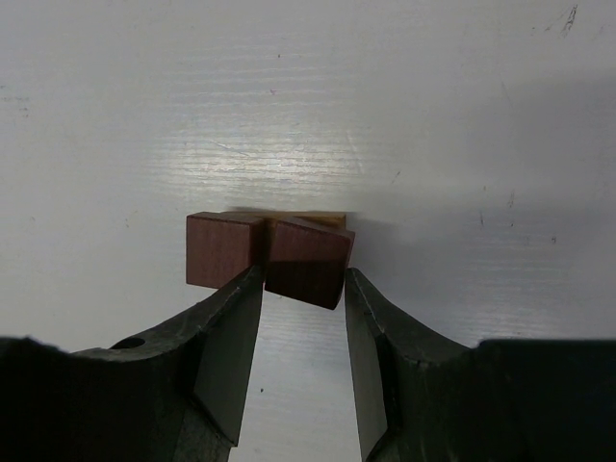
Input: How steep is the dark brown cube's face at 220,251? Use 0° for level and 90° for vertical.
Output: 1 deg.
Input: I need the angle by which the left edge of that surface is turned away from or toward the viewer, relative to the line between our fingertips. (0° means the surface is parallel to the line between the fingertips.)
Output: 13 deg away from the viewer.
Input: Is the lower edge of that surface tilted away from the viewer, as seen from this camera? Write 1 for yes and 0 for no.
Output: 1
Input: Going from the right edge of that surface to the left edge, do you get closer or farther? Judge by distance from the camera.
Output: Farther.
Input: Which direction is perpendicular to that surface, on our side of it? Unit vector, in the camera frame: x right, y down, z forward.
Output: x=-0.26, y=0.16, z=-0.95
